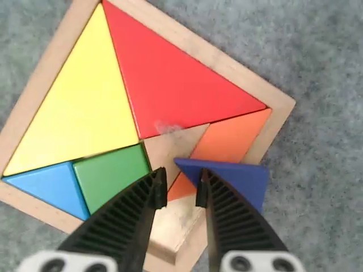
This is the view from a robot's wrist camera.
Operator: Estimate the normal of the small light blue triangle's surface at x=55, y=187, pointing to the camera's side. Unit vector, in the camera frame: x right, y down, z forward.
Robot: [0.07, 0.15, -0.99]
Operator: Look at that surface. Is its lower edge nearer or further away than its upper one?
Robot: further away
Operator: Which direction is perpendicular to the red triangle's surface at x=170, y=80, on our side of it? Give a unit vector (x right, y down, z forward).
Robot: [0.09, 0.09, -0.99]
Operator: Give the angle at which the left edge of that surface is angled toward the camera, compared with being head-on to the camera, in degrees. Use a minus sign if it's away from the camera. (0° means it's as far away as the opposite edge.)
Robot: 3
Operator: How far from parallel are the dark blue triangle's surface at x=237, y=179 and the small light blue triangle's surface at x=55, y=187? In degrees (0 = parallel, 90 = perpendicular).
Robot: 9°
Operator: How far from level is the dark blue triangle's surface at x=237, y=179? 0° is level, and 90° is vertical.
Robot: 11°
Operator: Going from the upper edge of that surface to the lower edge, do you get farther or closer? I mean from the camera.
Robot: farther
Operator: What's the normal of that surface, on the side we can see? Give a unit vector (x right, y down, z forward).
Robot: [0.01, 0.28, -0.96]
